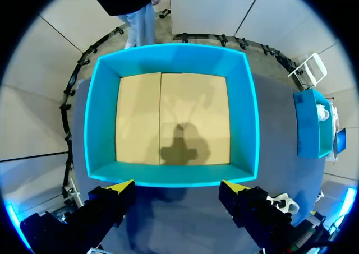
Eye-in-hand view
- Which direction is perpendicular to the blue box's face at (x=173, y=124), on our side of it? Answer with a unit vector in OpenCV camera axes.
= (0.03, -0.07, -1.00)
